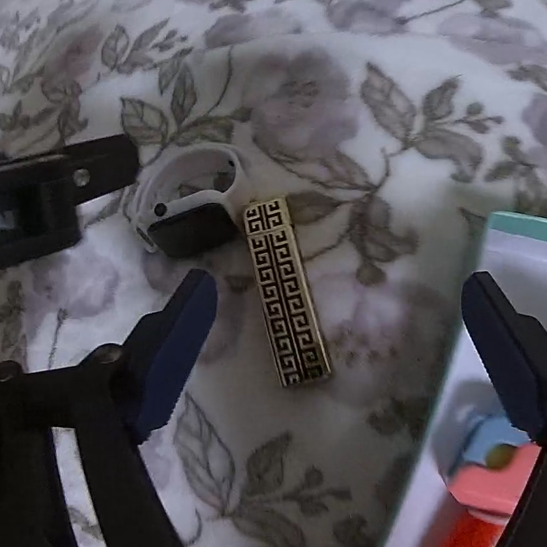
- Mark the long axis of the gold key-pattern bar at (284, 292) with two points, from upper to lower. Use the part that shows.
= (262, 200) and (309, 382)
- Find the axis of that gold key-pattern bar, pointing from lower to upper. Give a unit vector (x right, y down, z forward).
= (-0.22, -0.94, 0.28)
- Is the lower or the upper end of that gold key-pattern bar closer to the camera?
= lower
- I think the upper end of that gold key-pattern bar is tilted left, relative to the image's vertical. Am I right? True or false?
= true
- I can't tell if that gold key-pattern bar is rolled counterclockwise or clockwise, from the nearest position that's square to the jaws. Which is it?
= counterclockwise
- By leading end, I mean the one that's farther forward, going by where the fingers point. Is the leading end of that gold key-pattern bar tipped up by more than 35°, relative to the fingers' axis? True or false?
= true
